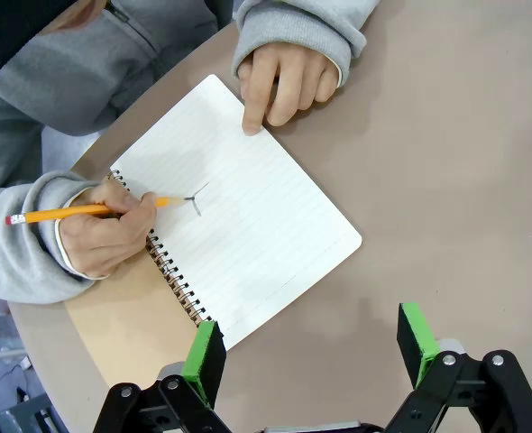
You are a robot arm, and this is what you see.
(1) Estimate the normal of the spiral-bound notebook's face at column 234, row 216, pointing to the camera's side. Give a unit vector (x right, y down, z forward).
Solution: [-0.24, -0.17, -0.96]
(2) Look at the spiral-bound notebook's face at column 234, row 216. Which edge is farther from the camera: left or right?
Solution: left
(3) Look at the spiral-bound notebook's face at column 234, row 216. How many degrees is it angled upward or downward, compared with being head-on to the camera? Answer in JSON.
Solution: {"direction": "up", "degrees": 10}
